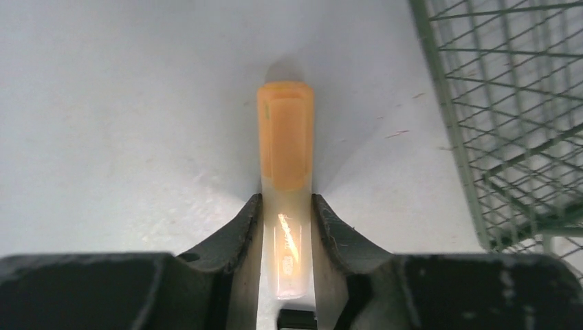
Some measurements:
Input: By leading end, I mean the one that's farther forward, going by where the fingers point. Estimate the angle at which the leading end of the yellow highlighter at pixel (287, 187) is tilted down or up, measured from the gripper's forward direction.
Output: 64° up.
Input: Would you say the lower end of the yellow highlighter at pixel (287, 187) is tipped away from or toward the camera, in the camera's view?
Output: Away.
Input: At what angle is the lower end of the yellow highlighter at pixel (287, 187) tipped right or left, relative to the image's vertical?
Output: 2° right.
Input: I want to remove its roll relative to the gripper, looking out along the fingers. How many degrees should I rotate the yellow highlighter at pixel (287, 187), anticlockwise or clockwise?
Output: Turn it 1° clockwise.
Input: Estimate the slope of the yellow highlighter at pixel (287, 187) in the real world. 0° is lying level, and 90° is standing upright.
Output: 0°.
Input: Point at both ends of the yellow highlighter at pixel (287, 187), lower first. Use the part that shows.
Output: (290, 298) and (284, 81)
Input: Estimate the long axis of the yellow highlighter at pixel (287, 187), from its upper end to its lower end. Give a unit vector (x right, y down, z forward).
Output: [0.02, 0.91, 0.42]
